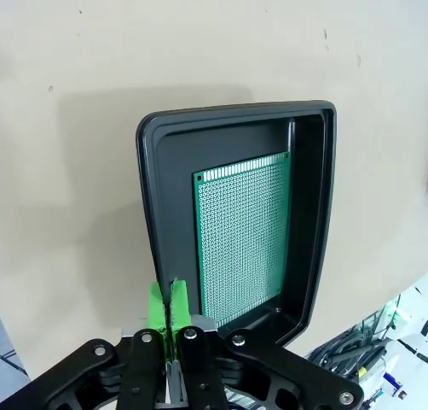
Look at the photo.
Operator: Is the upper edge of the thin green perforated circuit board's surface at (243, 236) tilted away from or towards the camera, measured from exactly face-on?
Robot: Towards
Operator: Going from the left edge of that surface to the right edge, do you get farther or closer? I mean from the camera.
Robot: Farther
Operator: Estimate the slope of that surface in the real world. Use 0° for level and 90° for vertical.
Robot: 8 deg
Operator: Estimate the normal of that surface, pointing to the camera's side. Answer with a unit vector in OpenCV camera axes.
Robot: (0.58, 0.31, -0.75)
